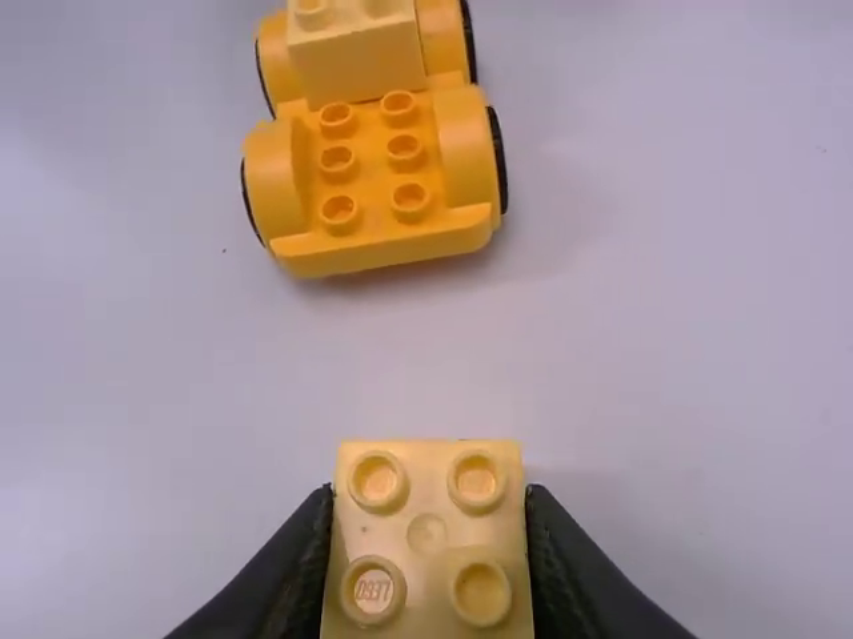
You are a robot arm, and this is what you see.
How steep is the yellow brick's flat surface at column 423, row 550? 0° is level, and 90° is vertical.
3 degrees
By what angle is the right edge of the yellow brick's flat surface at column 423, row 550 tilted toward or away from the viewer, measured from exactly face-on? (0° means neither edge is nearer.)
toward by 5 degrees
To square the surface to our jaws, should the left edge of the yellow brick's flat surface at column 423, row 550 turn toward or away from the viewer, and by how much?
turn it toward the viewer by 4 degrees
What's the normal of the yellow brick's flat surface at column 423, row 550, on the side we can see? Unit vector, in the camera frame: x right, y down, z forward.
[-0.08, -0.48, -0.88]
